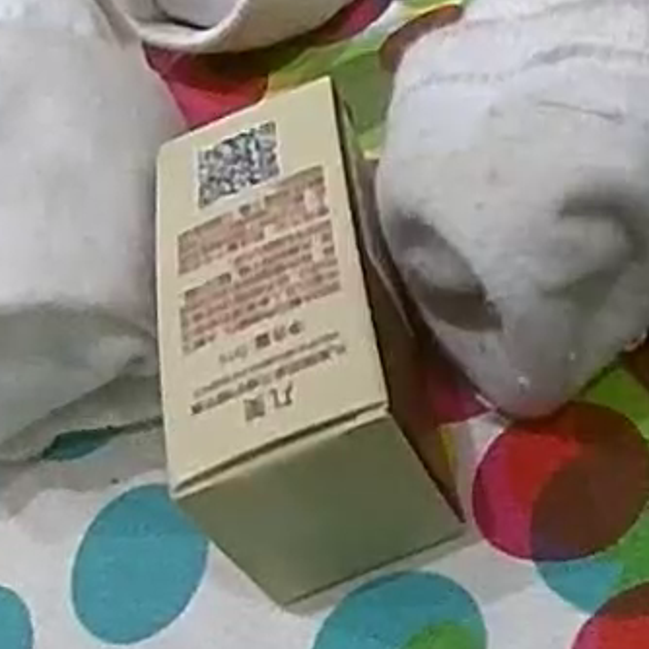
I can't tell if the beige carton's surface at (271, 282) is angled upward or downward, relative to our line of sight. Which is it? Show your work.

Normal (right, down, forward): (-0.39, -0.60, -0.70)
Result: Up.

